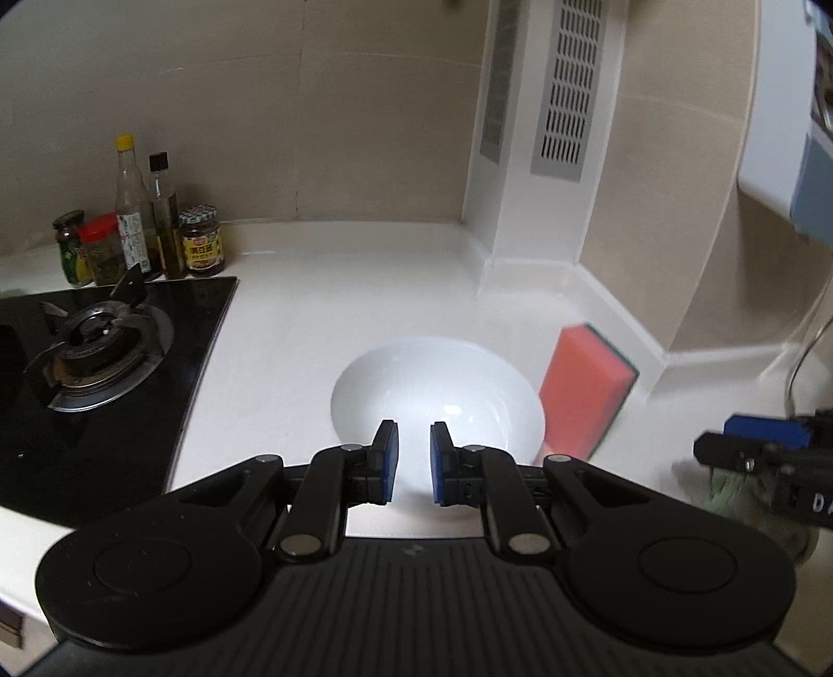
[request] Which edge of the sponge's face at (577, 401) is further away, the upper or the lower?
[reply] lower
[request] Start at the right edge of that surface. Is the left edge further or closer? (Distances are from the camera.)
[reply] further
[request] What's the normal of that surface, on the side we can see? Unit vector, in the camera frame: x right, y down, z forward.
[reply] [-0.88, 0.07, -0.46]
